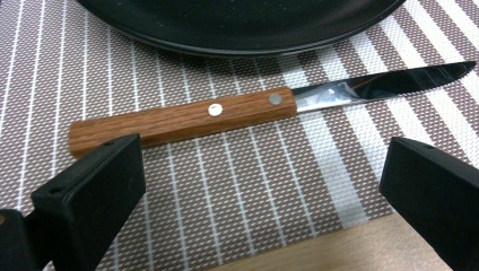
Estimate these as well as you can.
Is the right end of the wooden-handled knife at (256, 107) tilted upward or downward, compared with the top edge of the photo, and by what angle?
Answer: Upward by 10°
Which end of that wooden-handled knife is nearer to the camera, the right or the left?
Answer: The left end
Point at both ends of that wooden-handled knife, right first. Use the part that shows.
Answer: (475, 69) and (68, 140)
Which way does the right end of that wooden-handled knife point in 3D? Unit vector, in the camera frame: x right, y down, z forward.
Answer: [0.97, -0.19, 0.17]
